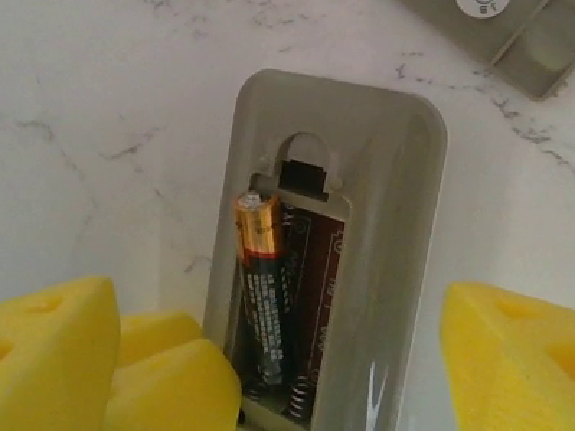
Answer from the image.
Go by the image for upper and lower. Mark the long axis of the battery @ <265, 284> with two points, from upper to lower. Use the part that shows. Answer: <252, 191> and <280, 387>
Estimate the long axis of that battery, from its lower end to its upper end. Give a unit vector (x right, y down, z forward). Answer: x=-0.13, y=-0.94, z=-0.32
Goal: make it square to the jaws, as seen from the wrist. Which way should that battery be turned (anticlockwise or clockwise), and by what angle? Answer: Turn it 8 degrees clockwise.
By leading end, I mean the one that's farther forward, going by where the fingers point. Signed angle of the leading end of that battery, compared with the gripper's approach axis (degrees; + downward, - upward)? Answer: -72
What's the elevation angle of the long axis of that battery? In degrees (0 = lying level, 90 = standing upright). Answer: 11 degrees.
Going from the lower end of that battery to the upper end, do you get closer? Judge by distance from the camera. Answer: Yes.
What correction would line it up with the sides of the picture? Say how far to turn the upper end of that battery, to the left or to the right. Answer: Turn it 8 degrees to the right.
